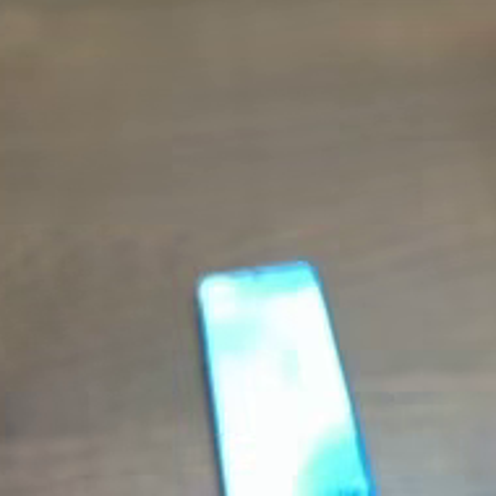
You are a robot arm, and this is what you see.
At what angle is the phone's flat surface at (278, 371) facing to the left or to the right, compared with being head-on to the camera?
right by 2°

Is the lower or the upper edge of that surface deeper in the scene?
upper

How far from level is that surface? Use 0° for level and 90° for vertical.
1°

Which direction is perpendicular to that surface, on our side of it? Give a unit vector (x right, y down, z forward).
(0.01, -0.61, -0.79)

